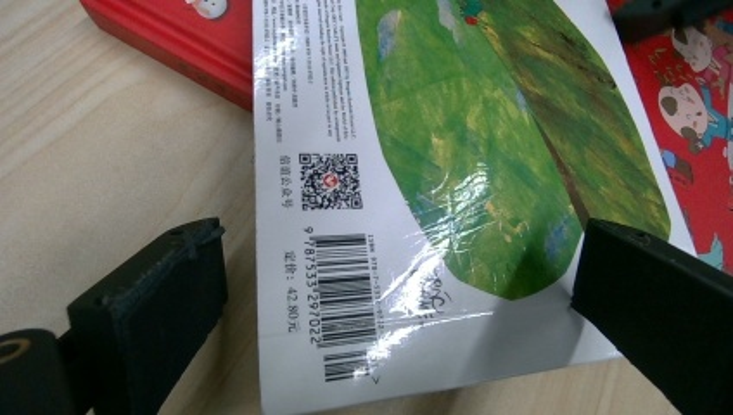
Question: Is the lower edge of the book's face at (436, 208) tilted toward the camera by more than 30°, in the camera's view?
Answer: No

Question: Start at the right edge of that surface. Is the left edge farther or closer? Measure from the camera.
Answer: Closer

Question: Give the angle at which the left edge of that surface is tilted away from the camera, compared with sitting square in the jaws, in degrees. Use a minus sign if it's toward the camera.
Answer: -14

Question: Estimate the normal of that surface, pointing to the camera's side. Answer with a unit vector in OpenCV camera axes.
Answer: [0.23, -0.27, -0.94]

